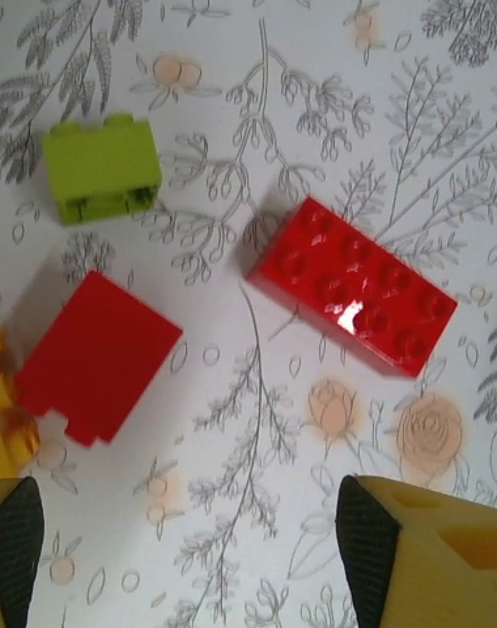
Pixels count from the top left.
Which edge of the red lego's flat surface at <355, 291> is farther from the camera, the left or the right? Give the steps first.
Normal (right, down, forward): (0.23, -0.05, -0.97)
Result: Right.
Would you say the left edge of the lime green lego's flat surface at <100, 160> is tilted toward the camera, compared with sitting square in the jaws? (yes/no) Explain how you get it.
Normal (right, down, forward): (0.28, -0.06, -0.96)
Line between the fingertips: (0.99, -0.02, 0.12)
Result: Yes.
